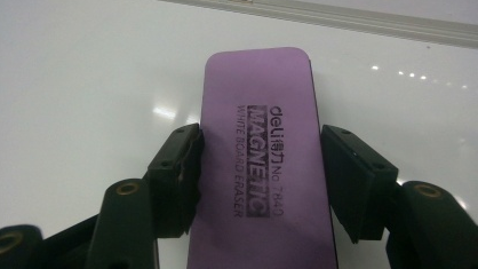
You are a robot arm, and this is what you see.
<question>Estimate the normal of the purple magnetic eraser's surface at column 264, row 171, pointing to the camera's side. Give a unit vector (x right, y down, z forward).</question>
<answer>[-0.11, -0.38, -0.92]</answer>
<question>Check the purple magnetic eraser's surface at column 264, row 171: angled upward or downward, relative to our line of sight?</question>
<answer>Up.</answer>
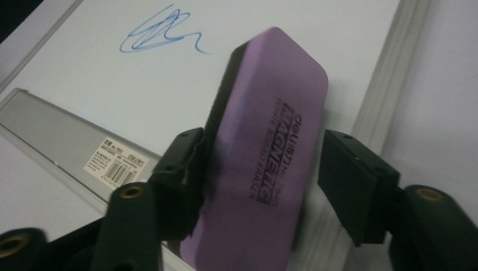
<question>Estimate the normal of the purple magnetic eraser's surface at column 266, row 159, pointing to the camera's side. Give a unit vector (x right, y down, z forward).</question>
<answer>[0.56, -0.05, -0.82]</answer>
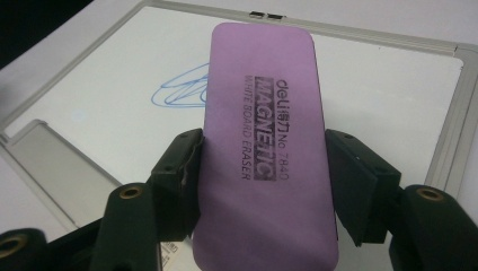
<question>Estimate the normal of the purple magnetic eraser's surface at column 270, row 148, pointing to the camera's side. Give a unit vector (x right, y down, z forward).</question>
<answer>[0.01, -0.37, -0.93]</answer>
